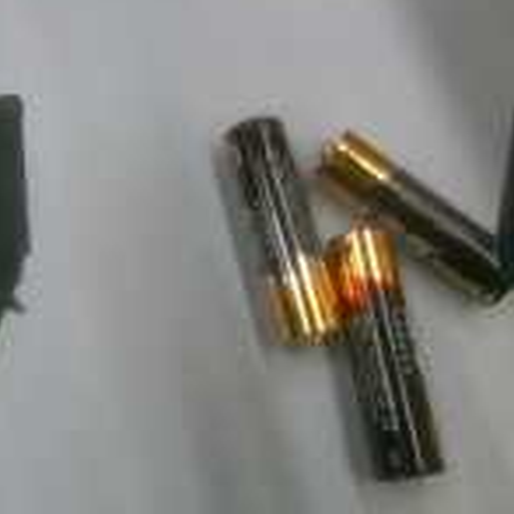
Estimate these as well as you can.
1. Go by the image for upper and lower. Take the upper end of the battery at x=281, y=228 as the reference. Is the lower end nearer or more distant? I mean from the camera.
Nearer.
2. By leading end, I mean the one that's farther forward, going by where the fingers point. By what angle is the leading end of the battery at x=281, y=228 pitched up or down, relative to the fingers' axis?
Up by 49 deg.
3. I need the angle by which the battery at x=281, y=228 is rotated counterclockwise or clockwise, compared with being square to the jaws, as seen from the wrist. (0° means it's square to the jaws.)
Counterclockwise by 18 deg.
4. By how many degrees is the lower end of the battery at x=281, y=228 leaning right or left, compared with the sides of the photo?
Right by 16 deg.
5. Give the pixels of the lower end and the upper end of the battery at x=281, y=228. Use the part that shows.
x=314, y=342 and x=250, y=121
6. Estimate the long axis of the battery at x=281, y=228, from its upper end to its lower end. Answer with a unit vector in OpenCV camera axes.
x=0.26, y=0.95, z=-0.16
